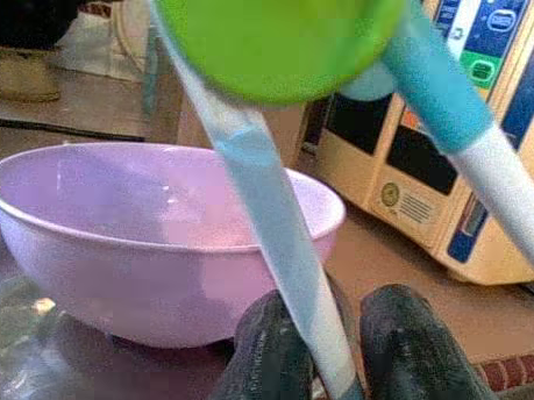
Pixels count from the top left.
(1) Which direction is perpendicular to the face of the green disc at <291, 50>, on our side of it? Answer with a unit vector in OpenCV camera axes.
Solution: (0.01, 0.33, -0.94)
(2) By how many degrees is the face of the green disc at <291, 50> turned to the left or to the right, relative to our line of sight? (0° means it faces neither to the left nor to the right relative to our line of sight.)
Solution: right by 3 degrees
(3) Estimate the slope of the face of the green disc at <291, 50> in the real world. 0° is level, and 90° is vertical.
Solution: 90 degrees
